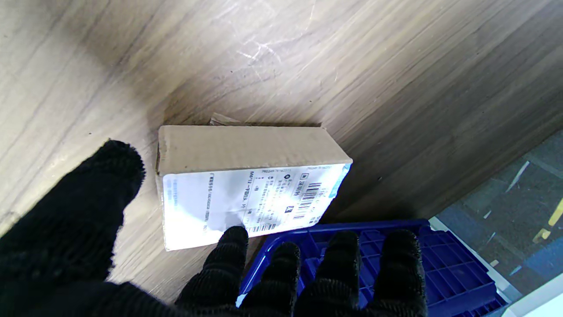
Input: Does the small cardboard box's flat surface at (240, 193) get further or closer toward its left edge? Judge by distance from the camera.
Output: Closer.
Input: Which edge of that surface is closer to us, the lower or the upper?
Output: Upper.
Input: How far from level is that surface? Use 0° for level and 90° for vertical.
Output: 2°.
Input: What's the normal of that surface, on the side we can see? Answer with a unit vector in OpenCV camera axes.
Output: [0.36, 0.60, -0.72]
